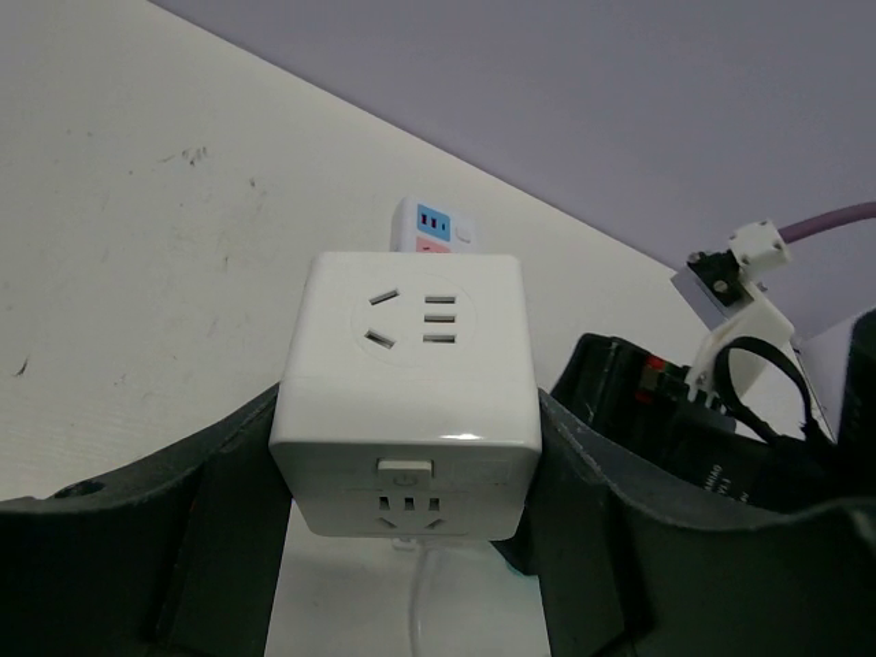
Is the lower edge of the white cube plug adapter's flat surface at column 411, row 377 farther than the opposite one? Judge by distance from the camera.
No
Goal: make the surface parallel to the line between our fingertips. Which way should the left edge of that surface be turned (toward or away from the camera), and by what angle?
0 deg
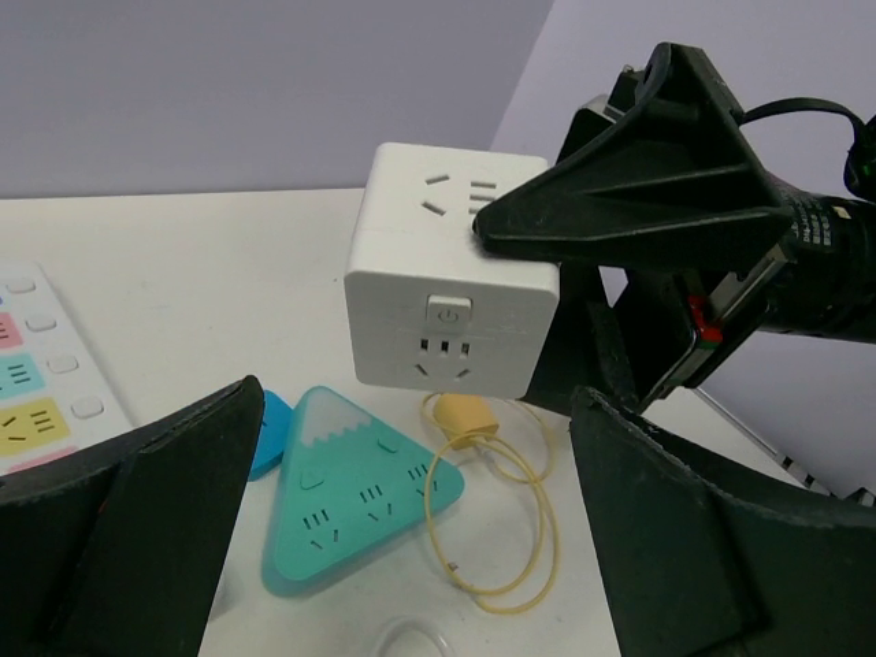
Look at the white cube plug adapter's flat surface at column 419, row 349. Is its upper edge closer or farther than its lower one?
Closer
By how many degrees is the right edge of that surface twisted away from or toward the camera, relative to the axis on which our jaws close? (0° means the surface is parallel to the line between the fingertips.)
5 deg toward the camera
